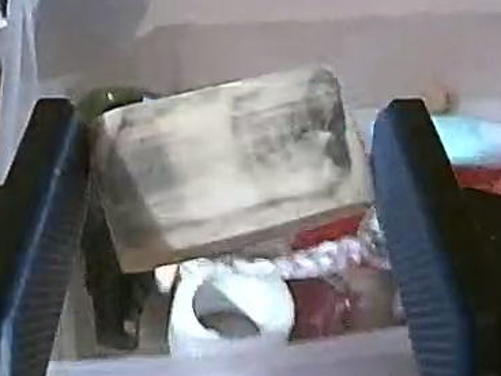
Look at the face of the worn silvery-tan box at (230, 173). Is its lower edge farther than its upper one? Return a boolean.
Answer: False
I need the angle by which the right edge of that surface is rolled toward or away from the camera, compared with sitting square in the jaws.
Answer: 5° away.
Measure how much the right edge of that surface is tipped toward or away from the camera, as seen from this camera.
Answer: 6° away.
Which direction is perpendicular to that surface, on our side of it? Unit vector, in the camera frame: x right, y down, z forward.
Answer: (0.12, -0.20, -0.97)
